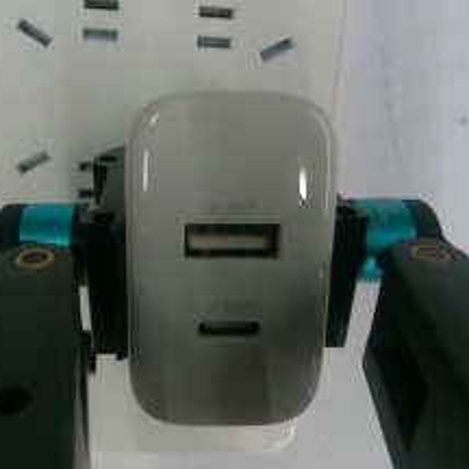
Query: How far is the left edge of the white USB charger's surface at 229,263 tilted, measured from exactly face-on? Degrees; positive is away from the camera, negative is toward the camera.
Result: -6
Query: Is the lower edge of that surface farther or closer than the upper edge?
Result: farther
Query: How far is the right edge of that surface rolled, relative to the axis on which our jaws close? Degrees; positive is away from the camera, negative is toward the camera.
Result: -2
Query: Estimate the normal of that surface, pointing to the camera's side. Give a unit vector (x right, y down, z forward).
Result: (0.12, 0.24, -0.96)
